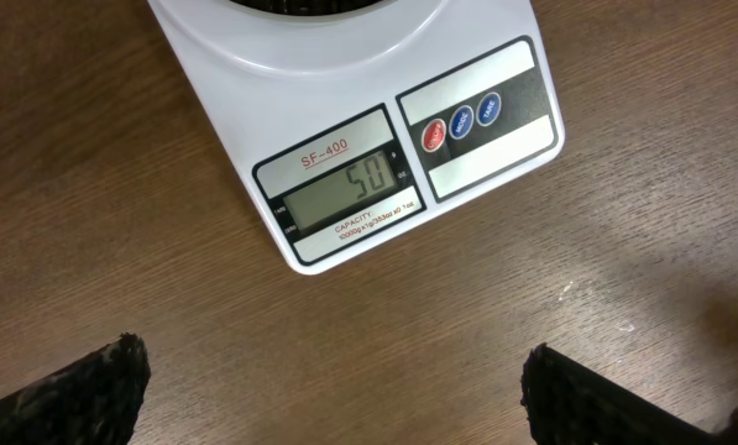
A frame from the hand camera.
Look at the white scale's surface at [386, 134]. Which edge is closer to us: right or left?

the left edge

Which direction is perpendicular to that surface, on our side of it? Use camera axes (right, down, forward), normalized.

[0.19, 0.27, -0.94]

